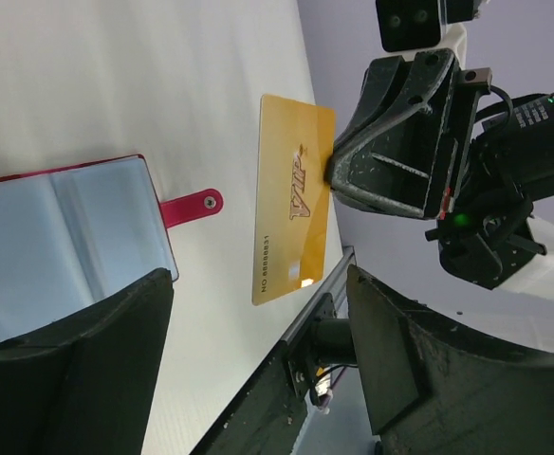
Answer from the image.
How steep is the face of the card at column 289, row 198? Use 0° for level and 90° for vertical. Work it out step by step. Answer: Normal (right, down, forward): x=0.72, y=0.17, z=-0.67
Up: x=0.90, y=-0.12, z=-0.42
Result: 24°
